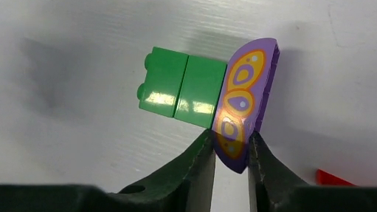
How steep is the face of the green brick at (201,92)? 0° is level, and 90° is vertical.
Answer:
8°
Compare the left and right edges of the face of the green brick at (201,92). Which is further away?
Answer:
the left edge
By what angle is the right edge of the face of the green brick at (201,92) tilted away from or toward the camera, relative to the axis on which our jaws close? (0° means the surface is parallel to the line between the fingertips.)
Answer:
9° toward the camera
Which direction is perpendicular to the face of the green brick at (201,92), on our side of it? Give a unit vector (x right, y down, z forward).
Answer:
x=-0.35, y=0.11, z=-0.93
